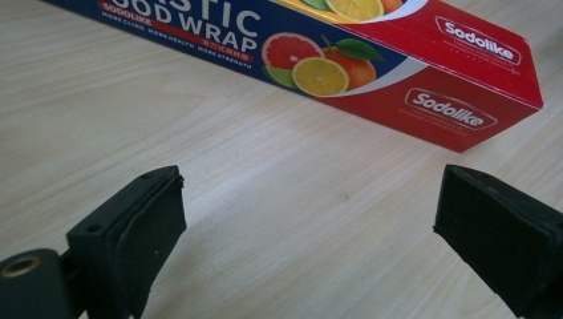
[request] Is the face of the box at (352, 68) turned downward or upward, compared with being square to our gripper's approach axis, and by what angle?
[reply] Down by 41°
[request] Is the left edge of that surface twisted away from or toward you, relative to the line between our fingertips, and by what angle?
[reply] Away by 13°
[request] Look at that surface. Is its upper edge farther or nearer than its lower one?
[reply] Nearer
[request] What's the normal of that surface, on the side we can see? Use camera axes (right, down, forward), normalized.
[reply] x=-0.23, y=0.83, z=-0.51
